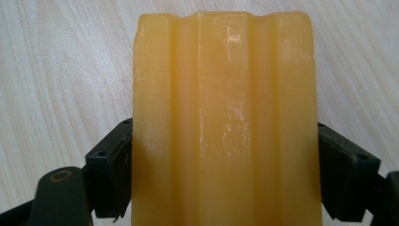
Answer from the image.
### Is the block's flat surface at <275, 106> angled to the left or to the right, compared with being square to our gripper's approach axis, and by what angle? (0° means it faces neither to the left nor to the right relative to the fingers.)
0°

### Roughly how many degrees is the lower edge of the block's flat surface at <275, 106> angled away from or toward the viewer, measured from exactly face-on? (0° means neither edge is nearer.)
7° toward the viewer

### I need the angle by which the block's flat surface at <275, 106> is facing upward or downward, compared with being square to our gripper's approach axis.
23° upward

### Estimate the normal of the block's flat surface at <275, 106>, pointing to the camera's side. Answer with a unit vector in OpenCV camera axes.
[0.00, -0.08, -1.00]

